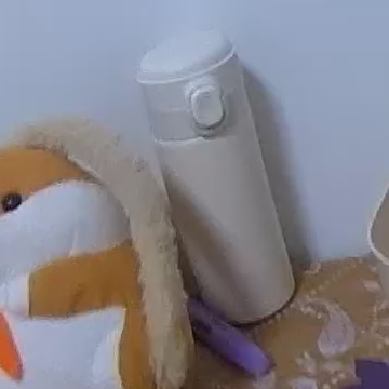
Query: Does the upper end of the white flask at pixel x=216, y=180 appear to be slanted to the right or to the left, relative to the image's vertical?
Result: to the left
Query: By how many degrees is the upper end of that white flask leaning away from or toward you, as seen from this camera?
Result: 26° toward me
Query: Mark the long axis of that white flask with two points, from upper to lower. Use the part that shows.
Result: x=184, y=35 and x=255, y=323
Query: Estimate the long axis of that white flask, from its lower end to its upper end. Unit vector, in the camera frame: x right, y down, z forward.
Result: (-0.24, -0.87, -0.43)
